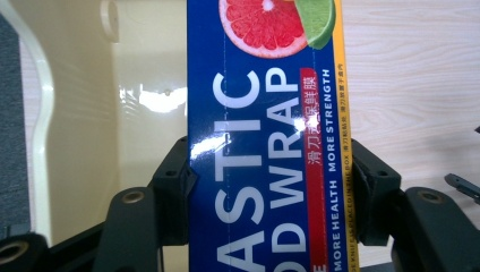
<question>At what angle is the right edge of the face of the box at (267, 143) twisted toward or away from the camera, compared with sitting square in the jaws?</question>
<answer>away by 1 degree</answer>
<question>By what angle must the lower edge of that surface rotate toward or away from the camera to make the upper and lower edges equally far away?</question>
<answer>turn it away from the camera by 5 degrees</answer>
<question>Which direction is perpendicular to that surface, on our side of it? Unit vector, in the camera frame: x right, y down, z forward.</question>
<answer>(0.01, -0.11, -0.99)</answer>
